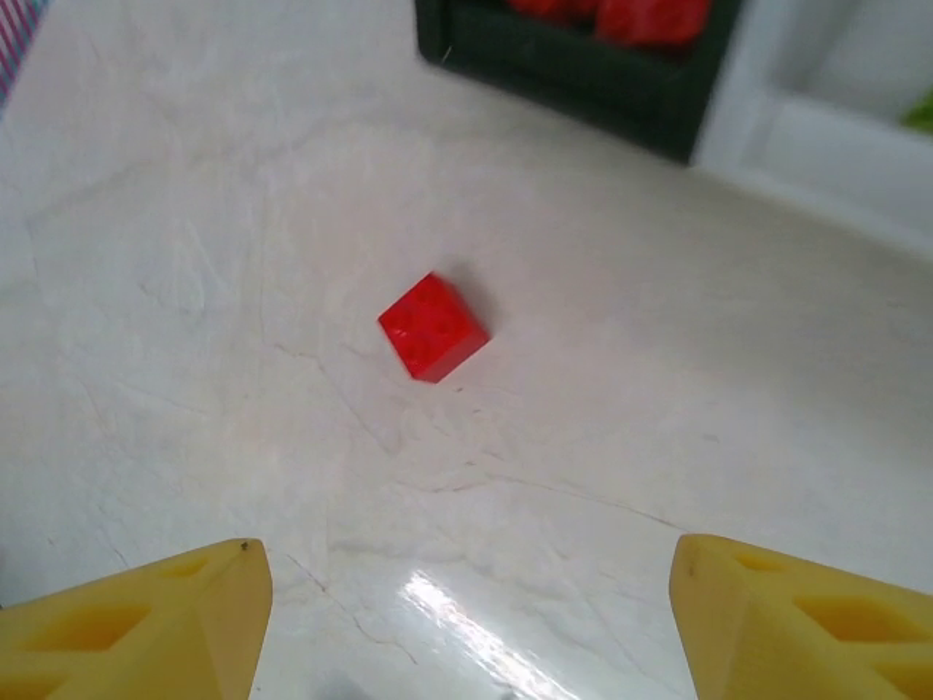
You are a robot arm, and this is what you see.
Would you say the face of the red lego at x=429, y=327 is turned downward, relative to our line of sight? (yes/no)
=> no
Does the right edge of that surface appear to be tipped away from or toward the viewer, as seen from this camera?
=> toward
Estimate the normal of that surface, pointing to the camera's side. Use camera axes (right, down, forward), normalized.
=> x=-0.37, y=-0.17, z=-0.91
